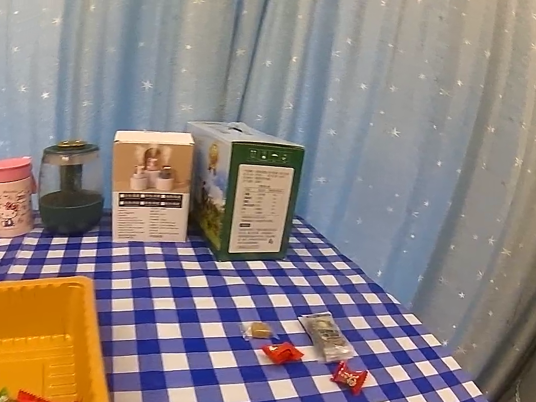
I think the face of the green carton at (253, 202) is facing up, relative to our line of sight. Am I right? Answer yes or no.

No.

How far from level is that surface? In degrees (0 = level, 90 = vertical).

88 degrees.

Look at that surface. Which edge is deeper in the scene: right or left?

The right edge.

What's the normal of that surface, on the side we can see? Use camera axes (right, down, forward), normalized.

(0.39, 0.32, -0.87)

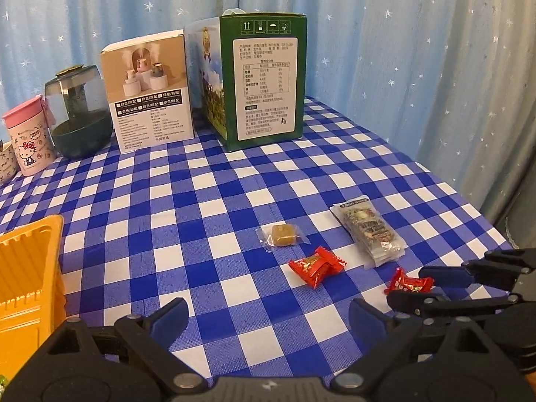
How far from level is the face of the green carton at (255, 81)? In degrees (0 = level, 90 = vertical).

88 degrees.

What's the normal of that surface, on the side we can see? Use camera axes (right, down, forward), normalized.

(0.39, 0.56, -0.73)

